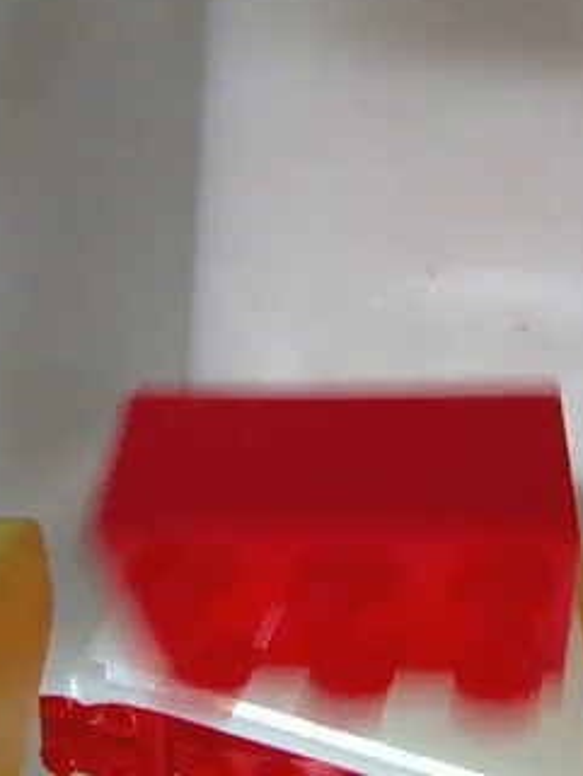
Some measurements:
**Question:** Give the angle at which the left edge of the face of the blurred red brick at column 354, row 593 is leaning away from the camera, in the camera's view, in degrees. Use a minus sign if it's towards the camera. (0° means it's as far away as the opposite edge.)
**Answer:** 7

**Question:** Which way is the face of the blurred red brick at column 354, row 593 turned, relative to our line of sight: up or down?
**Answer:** down

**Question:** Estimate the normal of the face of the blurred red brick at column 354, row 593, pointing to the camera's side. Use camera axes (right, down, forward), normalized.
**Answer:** [-0.12, 0.66, -0.74]

